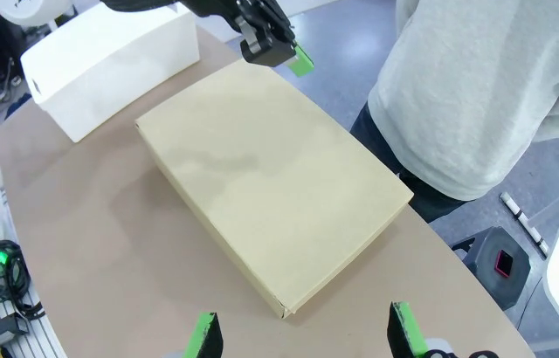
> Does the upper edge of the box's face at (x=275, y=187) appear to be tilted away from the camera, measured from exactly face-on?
Yes
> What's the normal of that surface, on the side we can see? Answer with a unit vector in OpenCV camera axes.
(0.02, -0.48, -0.88)
